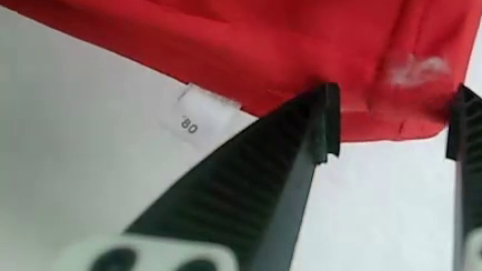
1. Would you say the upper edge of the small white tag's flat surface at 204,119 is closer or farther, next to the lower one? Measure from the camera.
Closer
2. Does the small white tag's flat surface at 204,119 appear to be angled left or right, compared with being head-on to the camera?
Left
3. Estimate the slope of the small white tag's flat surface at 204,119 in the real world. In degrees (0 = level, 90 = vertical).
0 deg
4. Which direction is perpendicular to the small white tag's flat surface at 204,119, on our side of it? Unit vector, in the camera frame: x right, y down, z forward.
x=-0.25, y=0.56, z=-0.79
